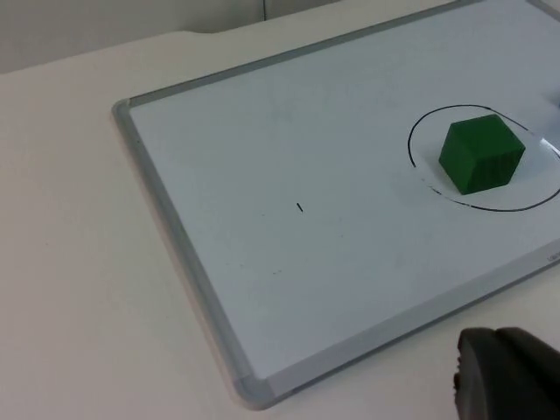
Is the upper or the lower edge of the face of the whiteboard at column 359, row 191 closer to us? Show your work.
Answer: Normal (right, down, forward): x=-0.03, y=-0.66, z=-0.75
Result: Lower
